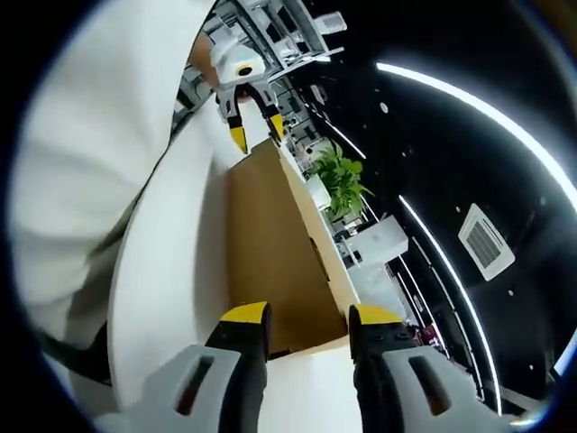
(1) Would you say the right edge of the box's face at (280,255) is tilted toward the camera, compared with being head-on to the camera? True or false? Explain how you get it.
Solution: Normal (right, down, forward): (-0.57, -0.49, -0.66)
Result: True
